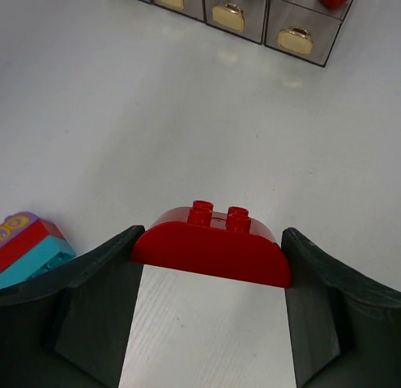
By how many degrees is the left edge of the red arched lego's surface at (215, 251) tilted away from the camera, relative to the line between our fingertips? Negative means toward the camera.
2
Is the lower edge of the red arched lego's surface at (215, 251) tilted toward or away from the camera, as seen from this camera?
Away from the camera.
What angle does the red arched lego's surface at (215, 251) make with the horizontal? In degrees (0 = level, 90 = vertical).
30 degrees.
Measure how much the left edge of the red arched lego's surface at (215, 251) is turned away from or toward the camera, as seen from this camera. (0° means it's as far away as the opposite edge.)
Away from the camera by 3 degrees.
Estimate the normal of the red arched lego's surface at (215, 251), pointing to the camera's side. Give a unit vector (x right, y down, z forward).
(-0.10, 0.20, -0.98)
